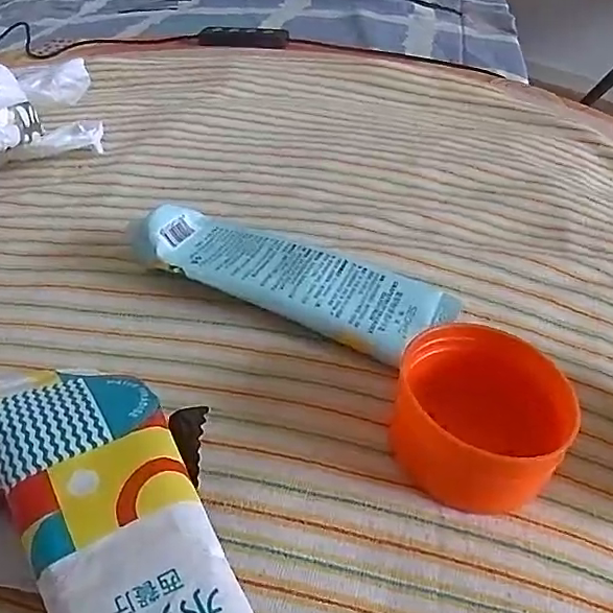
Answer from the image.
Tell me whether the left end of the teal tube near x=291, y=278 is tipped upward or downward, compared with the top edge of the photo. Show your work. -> Ends: left x=131, y=225; right x=447, y=344
Result: up
